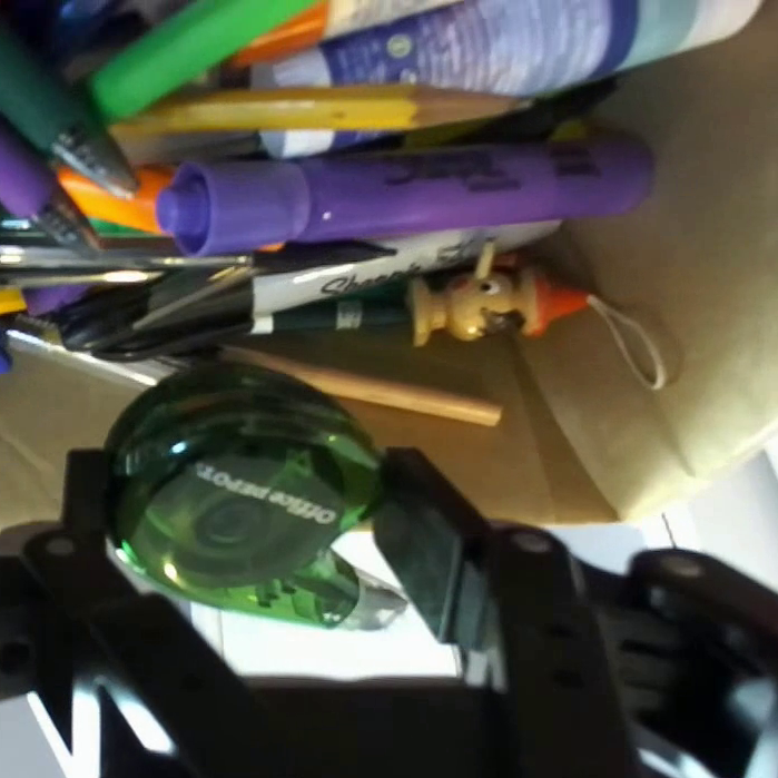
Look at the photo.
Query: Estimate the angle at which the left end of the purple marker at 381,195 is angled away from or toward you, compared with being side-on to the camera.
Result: toward me by 41 degrees
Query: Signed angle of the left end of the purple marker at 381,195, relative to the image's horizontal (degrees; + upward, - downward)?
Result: -4
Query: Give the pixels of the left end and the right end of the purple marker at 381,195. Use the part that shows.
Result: 157,212 and 653,174
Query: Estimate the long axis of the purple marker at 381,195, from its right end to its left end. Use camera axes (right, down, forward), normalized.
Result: x=-0.79, y=0.13, z=-0.60
